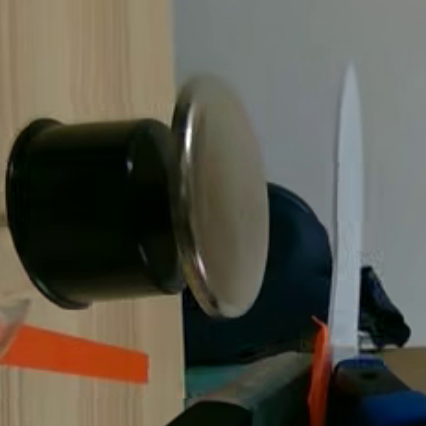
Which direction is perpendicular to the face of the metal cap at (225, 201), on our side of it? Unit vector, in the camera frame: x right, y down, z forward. (0.93, -0.08, -0.36)
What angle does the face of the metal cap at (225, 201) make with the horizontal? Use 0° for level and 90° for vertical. 3°
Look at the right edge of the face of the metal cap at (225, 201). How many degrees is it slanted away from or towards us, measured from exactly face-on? Away by 70°
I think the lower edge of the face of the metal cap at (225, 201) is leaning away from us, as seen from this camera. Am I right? No
